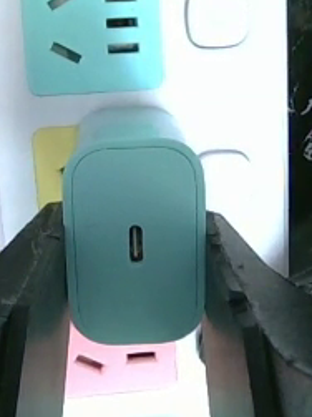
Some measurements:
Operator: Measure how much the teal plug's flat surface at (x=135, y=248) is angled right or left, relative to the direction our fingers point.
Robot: 1 degree left
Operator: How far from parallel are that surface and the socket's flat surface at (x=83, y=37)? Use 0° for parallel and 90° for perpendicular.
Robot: 4 degrees
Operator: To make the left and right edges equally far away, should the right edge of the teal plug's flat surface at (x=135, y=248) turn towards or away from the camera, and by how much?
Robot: turn it 2 degrees away from the camera
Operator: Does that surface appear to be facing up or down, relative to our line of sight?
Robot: down
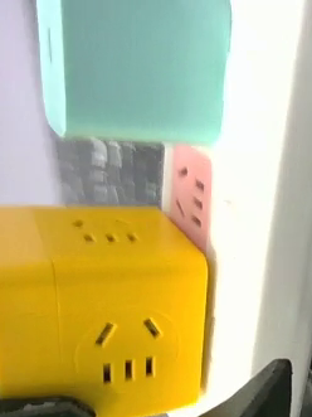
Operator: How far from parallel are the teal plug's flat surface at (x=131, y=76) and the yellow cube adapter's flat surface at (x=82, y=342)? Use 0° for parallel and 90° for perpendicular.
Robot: 5 degrees
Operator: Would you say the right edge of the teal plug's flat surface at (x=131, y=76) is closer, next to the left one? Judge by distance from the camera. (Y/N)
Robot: N
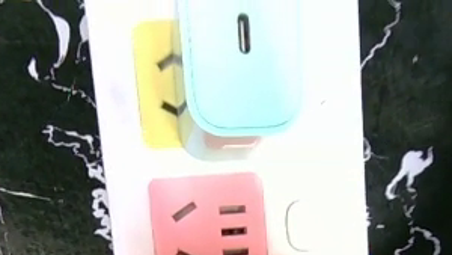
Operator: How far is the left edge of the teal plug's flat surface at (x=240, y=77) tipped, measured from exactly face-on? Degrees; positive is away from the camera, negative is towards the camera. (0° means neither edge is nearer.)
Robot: -3
